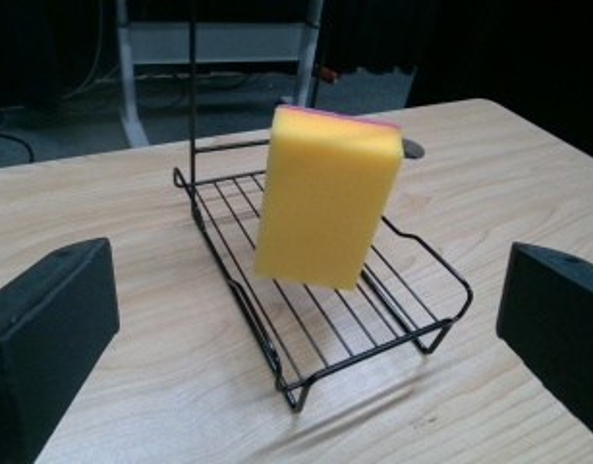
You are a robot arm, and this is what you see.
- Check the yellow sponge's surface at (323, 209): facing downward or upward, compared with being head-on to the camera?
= Down
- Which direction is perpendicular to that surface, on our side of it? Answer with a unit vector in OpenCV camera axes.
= x=-0.04, y=0.64, z=-0.77
